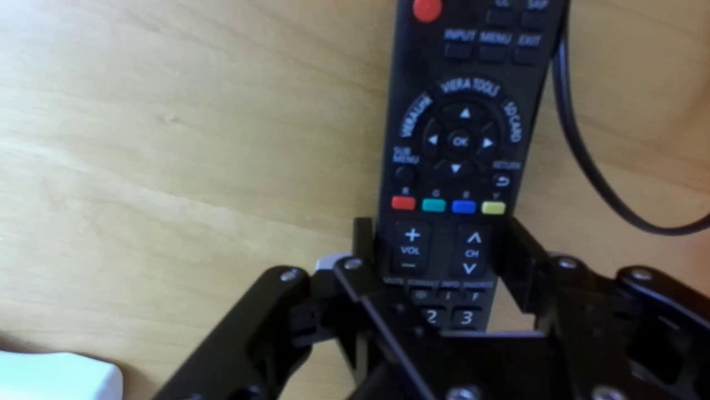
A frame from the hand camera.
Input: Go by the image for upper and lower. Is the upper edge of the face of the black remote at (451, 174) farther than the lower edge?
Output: No
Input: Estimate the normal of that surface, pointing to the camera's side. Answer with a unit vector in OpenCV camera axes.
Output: [-0.04, 0.35, -0.94]
